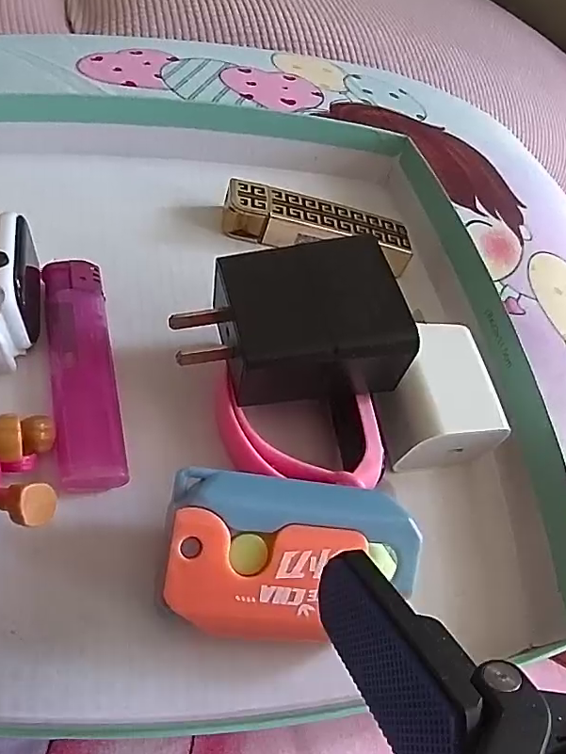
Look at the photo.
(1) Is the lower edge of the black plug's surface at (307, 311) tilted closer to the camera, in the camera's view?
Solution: yes
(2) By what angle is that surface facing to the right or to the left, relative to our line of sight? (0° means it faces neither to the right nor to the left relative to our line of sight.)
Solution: right by 10 deg
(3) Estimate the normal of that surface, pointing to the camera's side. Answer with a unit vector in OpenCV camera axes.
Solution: (0.12, -0.46, -0.88)
